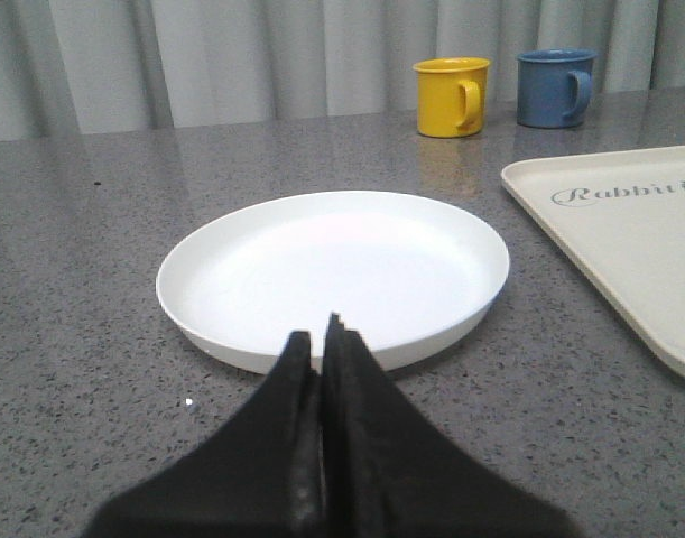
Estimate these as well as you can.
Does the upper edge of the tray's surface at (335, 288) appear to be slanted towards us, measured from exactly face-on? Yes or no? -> No.
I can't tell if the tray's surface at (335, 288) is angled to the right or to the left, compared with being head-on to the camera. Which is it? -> To the left.
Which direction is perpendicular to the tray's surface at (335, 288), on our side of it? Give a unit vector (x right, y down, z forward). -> [-0.07, -0.89, -0.45]
